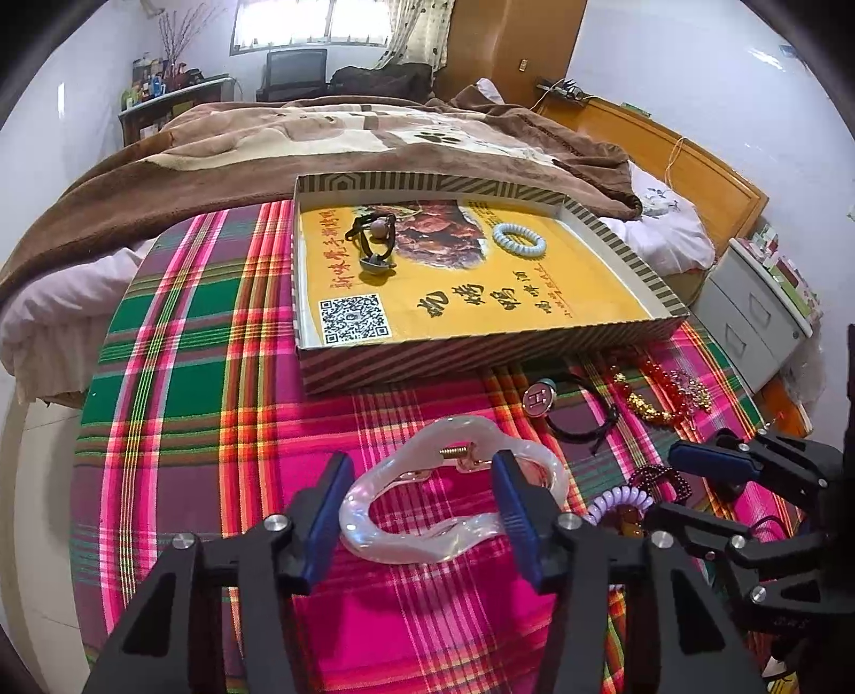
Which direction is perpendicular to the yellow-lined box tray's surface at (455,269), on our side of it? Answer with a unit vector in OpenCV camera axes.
(0.17, -0.66, -0.73)
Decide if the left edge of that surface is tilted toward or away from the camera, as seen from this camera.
Toward the camera
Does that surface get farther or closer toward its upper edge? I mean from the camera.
Farther
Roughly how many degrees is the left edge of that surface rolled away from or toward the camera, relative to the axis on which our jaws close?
9 degrees toward the camera
